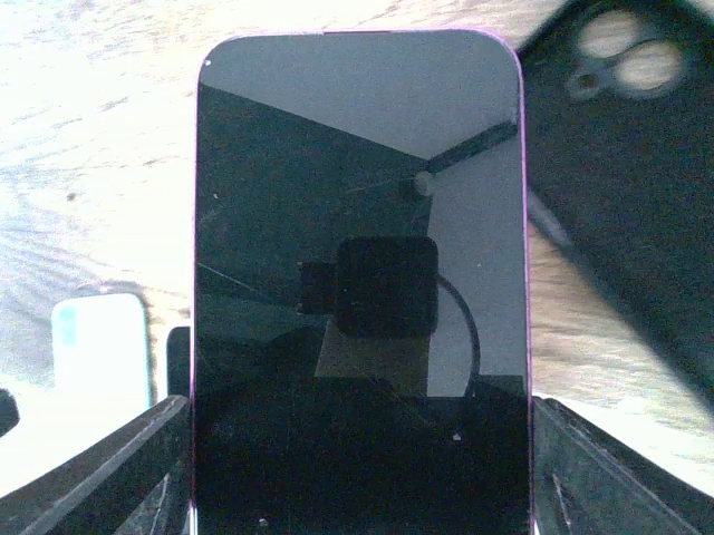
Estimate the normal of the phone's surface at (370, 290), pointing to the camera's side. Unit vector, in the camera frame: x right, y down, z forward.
x=-0.05, y=-0.03, z=-1.00

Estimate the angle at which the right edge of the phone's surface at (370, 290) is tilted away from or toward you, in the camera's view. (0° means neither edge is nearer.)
Toward me by 1°.

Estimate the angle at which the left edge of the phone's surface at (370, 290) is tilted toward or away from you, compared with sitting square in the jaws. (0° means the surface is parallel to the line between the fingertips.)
Away from me by 2°.

